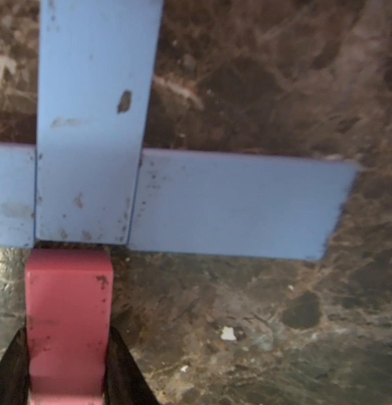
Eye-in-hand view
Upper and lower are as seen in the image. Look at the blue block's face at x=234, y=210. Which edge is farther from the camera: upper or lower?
The lower edge.

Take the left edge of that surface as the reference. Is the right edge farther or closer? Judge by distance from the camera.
Farther.

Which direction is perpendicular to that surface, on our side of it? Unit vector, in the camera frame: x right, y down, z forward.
[0.47, 0.29, -0.83]

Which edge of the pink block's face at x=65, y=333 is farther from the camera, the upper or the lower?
The lower edge.

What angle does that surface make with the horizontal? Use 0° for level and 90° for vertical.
2°.

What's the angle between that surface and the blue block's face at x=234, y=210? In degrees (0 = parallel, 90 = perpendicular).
2°.

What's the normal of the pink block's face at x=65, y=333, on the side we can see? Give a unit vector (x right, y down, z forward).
[0.47, 0.25, -0.85]

